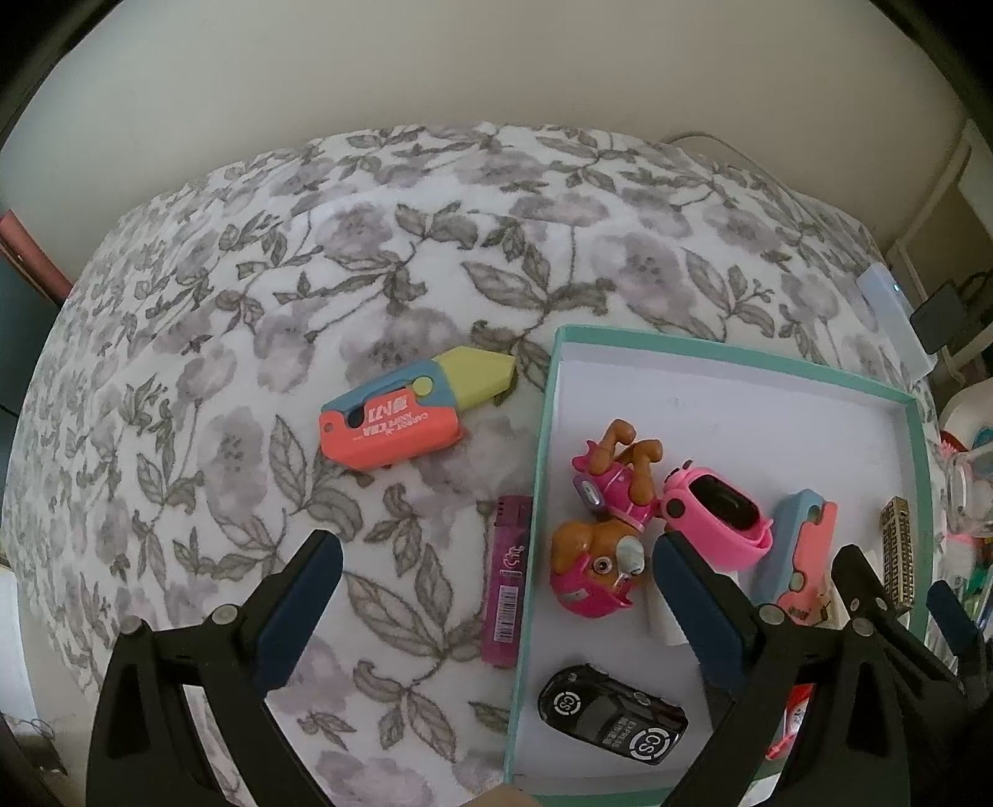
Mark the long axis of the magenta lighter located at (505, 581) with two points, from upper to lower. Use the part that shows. (513, 494) and (497, 667)
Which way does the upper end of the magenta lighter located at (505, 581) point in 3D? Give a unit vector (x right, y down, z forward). x=0.09, y=-0.92, z=0.38
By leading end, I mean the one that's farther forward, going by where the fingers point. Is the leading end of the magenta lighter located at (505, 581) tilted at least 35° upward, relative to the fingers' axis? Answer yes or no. Yes
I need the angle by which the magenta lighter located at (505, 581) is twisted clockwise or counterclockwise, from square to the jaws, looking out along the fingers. CW by 6°
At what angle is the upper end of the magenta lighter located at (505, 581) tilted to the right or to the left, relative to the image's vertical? Right by 5°
